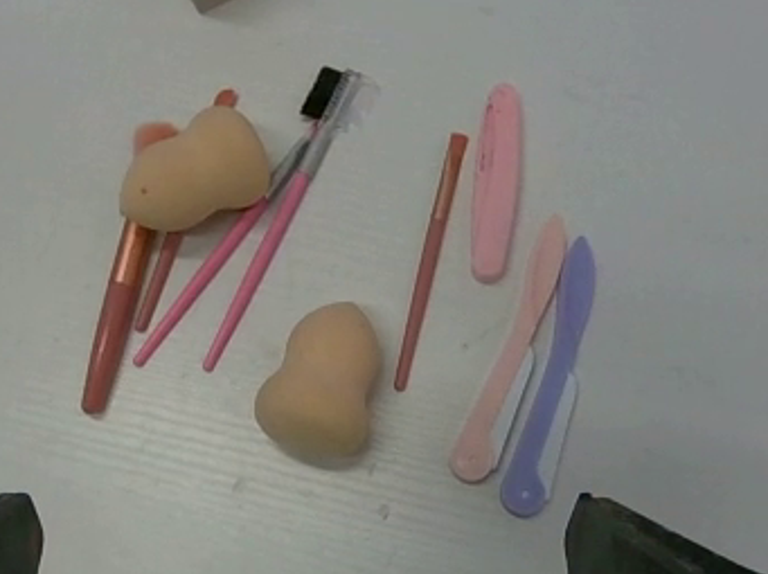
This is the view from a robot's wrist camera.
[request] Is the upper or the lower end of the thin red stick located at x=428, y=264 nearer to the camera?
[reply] Lower.
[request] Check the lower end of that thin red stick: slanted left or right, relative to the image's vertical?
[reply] Left.
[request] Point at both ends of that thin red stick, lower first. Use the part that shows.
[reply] x=398, y=390 and x=459, y=133
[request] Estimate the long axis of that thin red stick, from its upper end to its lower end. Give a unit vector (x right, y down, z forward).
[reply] [-0.23, 0.92, -0.33]
